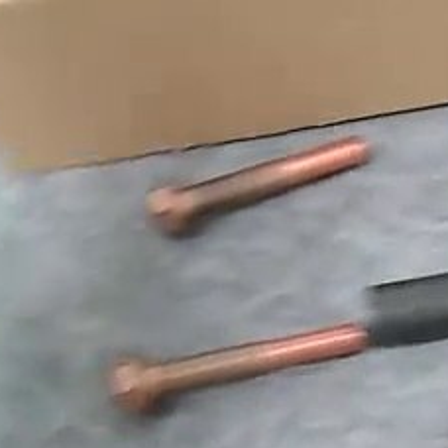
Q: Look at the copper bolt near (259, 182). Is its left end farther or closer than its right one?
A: Closer
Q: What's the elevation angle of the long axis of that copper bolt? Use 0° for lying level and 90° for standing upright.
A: 6°
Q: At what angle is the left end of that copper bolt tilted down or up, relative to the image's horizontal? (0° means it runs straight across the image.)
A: Down by 18°
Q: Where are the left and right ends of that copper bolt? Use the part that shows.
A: (150, 218) and (369, 145)
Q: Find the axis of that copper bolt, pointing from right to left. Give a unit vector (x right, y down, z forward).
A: [-0.95, 0.31, -0.09]
